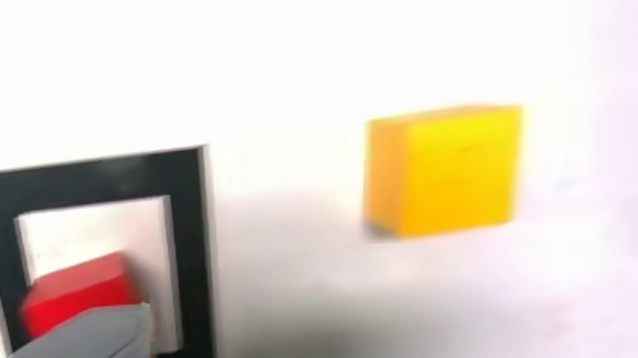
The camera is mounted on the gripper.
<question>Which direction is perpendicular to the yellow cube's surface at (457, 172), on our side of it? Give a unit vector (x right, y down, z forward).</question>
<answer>[0.27, 0.14, -0.95]</answer>
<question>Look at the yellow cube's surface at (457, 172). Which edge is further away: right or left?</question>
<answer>Right</answer>
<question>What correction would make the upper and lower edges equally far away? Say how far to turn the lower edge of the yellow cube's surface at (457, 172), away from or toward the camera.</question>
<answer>Turn it toward the camera by 10°</answer>
